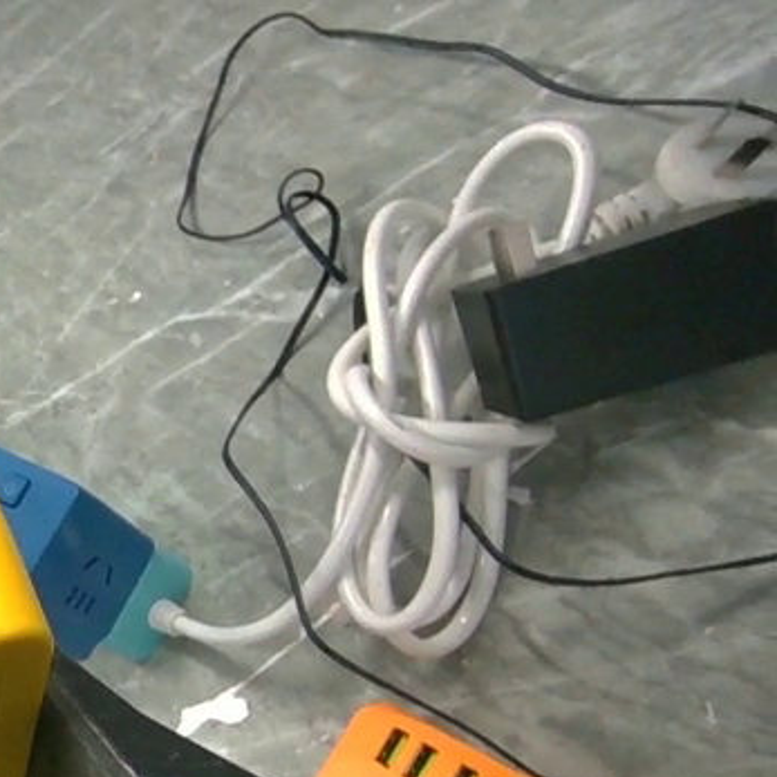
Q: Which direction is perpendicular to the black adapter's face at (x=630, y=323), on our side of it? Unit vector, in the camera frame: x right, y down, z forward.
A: (0.29, 0.12, -0.95)
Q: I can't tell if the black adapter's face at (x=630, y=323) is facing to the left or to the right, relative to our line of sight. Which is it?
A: right
